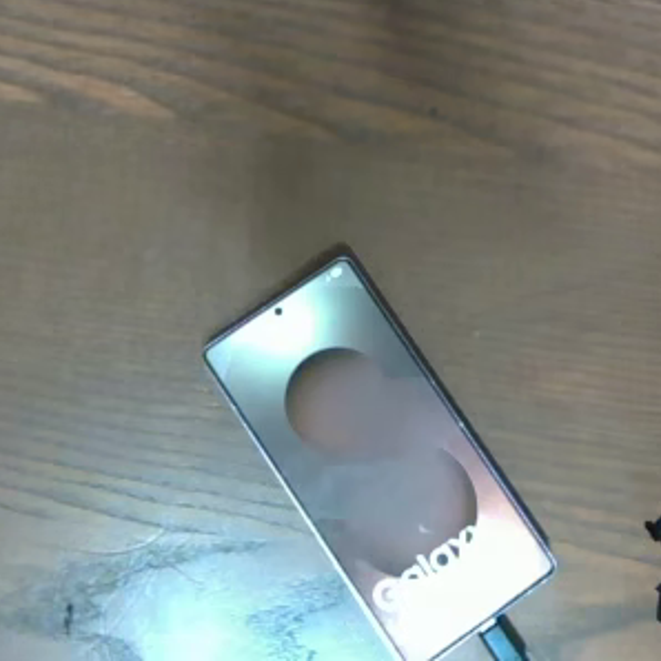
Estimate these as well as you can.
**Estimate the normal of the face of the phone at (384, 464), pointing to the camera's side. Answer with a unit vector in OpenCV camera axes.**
[0.02, -0.03, -1.00]

